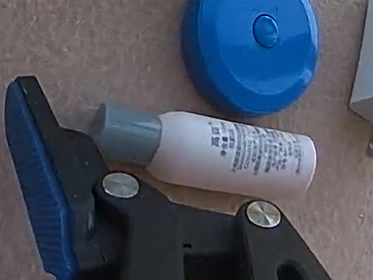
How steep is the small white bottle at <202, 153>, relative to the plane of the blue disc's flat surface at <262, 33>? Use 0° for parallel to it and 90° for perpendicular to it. 5 degrees
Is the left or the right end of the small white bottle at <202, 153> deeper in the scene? The right end
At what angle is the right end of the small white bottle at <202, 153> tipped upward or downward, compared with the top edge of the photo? 14 degrees downward
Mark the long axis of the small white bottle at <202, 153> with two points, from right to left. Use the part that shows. <312, 177> and <91, 123>
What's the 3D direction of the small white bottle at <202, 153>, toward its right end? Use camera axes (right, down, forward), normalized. x=0.90, y=0.26, z=0.34
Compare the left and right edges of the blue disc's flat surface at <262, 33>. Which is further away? The right edge
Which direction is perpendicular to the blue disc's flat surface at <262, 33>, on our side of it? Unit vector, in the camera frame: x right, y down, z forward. x=0.45, y=-0.02, z=-0.89
